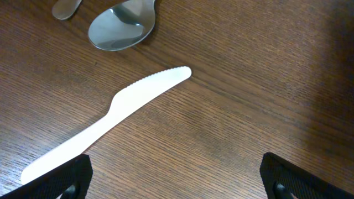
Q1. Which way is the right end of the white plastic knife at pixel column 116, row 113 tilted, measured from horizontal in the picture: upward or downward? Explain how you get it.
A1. Ends: right column 185, row 61; left column 22, row 183
Result: Up

